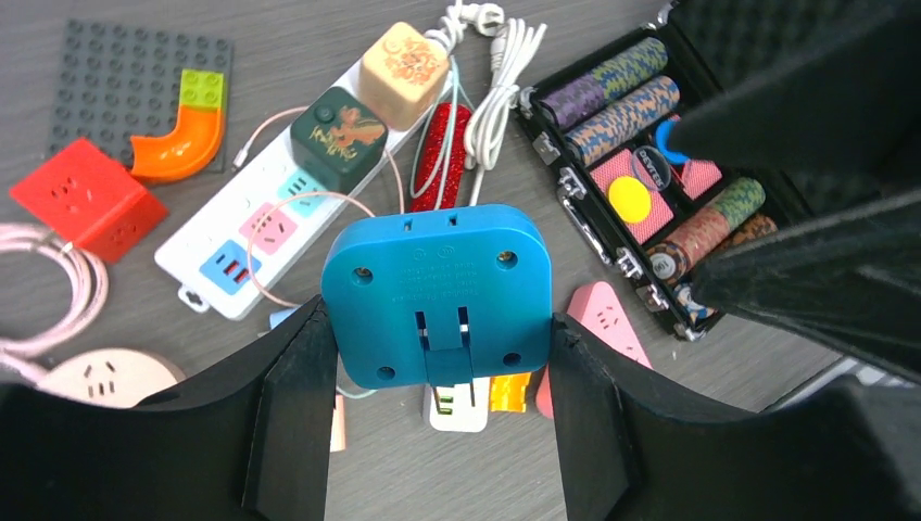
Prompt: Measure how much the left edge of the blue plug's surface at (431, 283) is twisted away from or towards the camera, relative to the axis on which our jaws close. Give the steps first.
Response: Normal (right, down, forward): [0.03, 0.50, -0.87]
Line between the fingertips: [1.00, 0.00, 0.01]
Result: 2 degrees towards

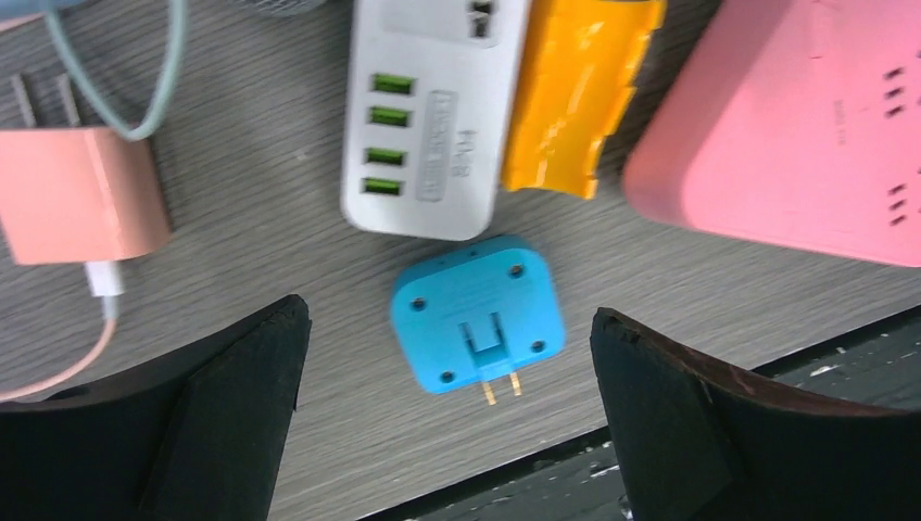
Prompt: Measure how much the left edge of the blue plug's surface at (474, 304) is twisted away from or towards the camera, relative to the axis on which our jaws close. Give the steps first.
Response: Normal (right, down, forward): [0.11, 0.35, -0.93]
Line between the fingertips: [1.00, 0.00, 0.01]
Result: 6 degrees towards

